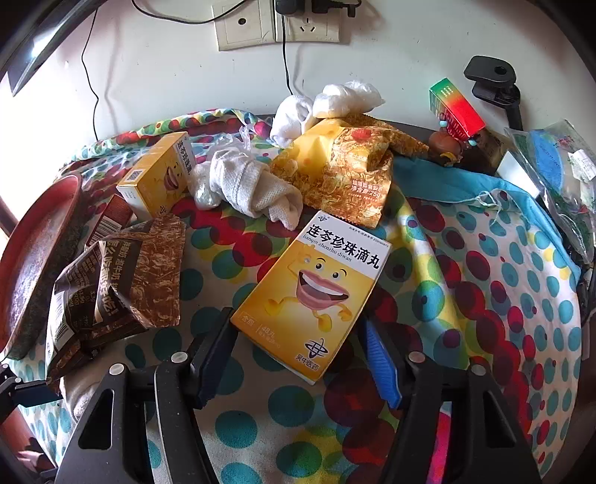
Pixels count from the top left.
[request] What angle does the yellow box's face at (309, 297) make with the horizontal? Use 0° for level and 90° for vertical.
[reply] 1°
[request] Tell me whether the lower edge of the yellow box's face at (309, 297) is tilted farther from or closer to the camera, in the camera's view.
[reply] Closer
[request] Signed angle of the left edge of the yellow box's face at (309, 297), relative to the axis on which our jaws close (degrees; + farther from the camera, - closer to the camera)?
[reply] 2
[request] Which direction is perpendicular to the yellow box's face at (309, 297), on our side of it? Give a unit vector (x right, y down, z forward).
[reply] [-0.02, -0.60, -0.80]
